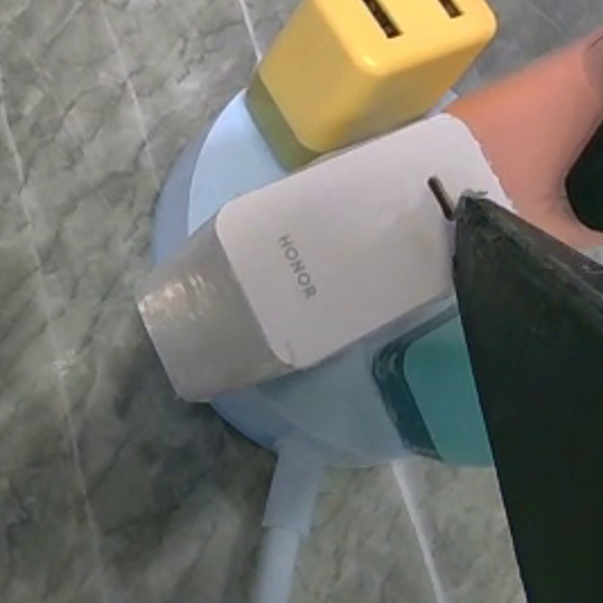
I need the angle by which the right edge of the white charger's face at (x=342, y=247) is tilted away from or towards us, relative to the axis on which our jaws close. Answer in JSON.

{"direction": "away", "degrees": 19}

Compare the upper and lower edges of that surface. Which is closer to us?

lower

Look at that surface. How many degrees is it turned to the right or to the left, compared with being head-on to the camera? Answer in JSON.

{"direction": "right", "degrees": 27}

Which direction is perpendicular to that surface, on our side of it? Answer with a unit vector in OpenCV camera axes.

[0.40, -0.21, -0.89]

